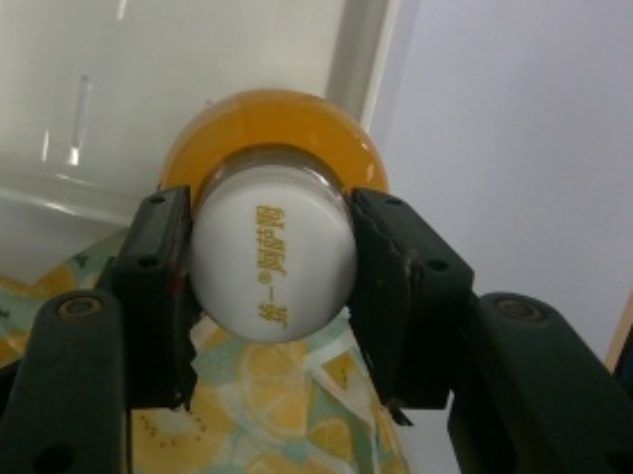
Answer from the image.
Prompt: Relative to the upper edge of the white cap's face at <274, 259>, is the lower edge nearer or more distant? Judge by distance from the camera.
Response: More distant

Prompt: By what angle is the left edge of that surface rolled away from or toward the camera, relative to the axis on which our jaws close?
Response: 4° away

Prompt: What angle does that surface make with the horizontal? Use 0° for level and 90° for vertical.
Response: 1°

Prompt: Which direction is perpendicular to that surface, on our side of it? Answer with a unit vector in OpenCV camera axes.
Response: [0.11, 0.27, -0.96]

